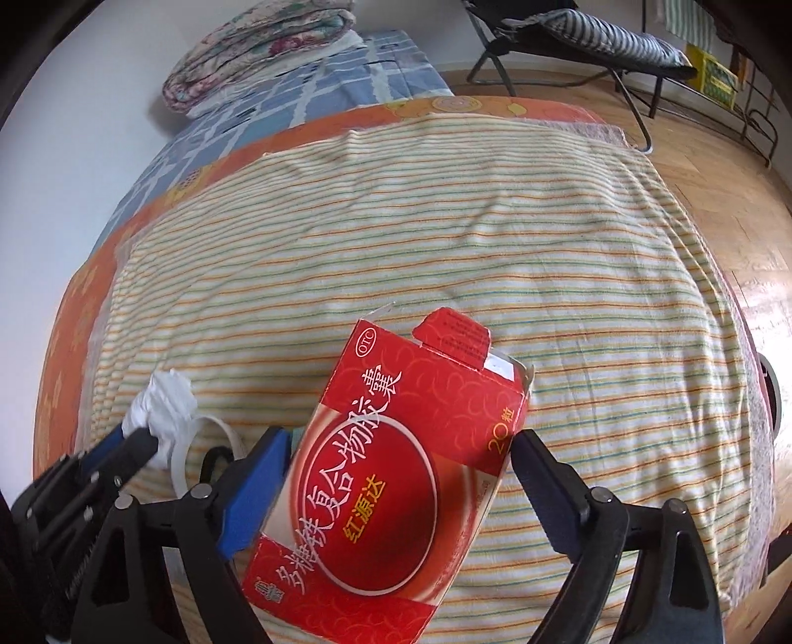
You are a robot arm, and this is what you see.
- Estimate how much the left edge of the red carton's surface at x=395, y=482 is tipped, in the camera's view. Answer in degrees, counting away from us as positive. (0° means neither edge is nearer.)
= -1
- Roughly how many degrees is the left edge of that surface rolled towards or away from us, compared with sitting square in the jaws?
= 1° towards.
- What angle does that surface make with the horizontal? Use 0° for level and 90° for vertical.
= 11°.
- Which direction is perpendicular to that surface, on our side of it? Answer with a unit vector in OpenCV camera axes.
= [0.02, -0.40, -0.92]
